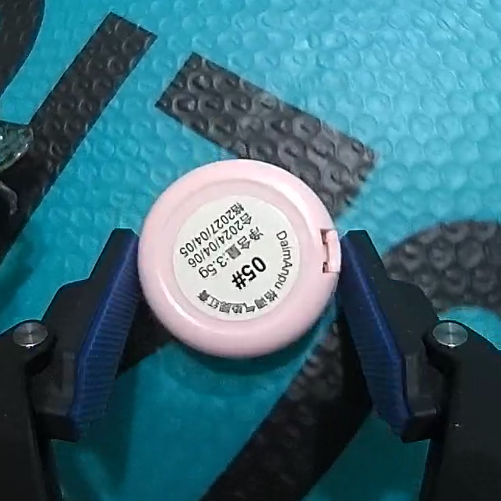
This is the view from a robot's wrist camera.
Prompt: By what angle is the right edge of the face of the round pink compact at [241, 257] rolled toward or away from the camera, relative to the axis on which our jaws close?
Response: Toward by 6°.

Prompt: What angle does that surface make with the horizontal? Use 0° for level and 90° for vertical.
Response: 4°.

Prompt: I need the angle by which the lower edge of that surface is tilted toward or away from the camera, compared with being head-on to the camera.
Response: Toward by 4°.

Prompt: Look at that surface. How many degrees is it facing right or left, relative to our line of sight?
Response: Left by 5°.

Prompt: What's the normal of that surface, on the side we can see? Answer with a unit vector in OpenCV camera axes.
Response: [-0.08, -0.09, -0.99]

